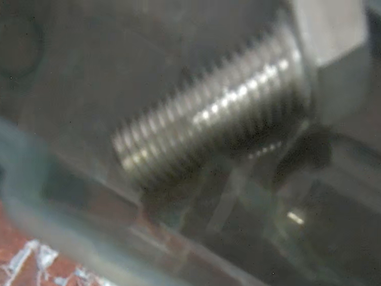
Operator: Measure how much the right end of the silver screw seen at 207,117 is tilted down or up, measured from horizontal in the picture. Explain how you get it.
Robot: Ends: right 305,56; left 123,168
Result: 31 deg up.
